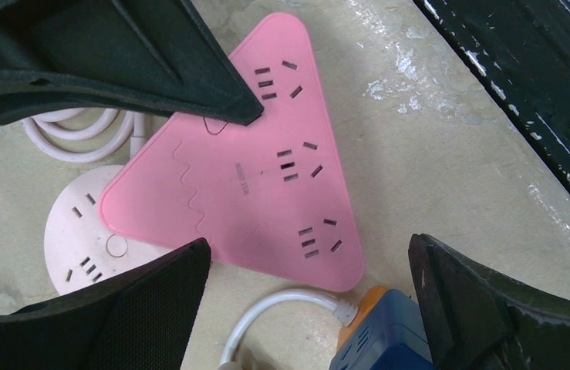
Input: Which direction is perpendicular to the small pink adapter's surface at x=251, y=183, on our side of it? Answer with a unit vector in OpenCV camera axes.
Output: (0.21, 0.08, -0.97)
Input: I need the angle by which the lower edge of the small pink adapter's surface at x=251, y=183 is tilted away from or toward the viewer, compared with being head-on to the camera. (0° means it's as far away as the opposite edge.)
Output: Away by 4°
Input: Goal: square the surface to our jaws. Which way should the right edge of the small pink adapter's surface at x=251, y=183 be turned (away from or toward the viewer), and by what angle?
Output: Turn it toward the viewer by 19°
